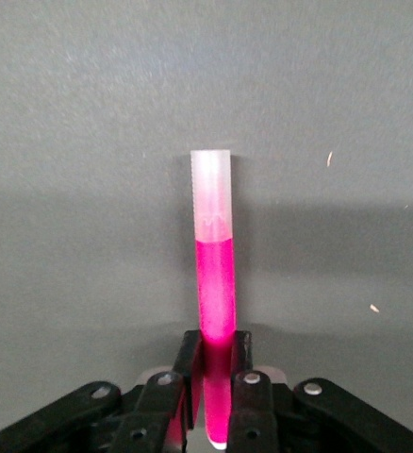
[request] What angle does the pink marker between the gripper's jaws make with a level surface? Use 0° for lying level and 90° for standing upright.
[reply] 1°
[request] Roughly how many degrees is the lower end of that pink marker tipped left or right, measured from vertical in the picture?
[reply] Right by 1°
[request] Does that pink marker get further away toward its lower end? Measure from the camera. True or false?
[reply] True
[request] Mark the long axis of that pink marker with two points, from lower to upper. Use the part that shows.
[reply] (218, 447) and (212, 150)
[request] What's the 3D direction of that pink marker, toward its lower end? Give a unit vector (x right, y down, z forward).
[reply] (0.02, 0.98, 0.18)
